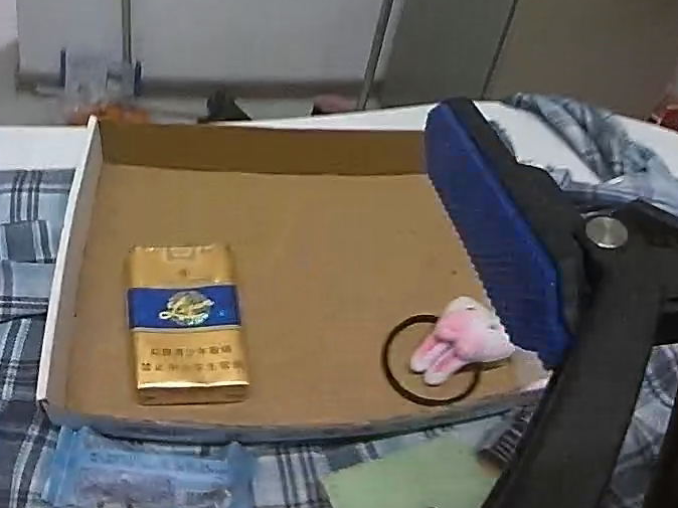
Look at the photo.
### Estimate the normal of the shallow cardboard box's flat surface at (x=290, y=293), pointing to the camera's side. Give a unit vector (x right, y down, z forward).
x=0.24, y=-0.56, z=-0.79

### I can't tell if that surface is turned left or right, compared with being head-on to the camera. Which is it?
Right

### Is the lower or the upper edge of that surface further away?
Upper

